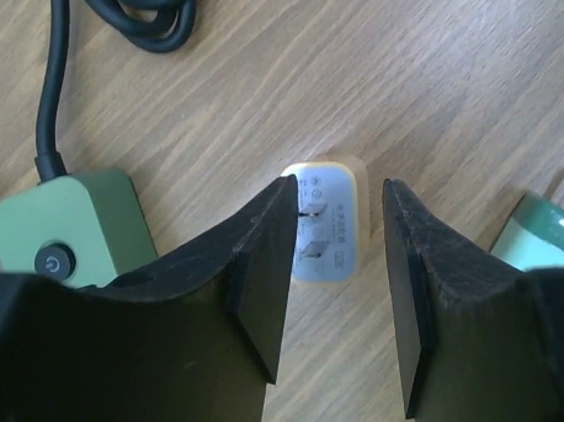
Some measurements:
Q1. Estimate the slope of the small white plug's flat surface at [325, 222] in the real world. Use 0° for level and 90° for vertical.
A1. 7 degrees

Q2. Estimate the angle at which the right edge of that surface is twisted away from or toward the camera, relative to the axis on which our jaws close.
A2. 2 degrees toward the camera

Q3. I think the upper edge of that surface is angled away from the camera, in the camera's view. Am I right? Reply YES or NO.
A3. NO

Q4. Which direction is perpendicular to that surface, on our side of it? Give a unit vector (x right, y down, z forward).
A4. x=-0.18, y=0.25, z=-0.95

